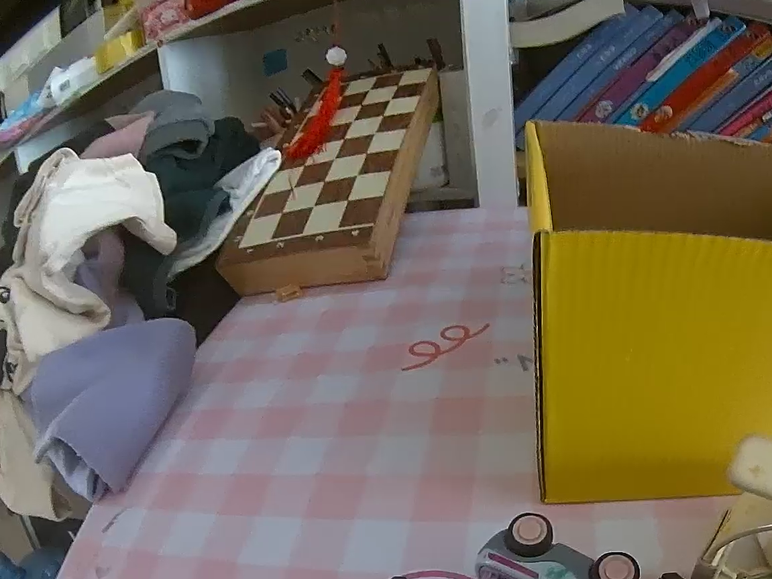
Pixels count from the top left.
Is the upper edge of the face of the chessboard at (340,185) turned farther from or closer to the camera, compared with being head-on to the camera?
Farther.
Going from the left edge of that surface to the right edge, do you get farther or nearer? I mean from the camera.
Nearer.
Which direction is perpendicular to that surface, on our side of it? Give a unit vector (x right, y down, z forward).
[-0.30, -0.59, -0.75]
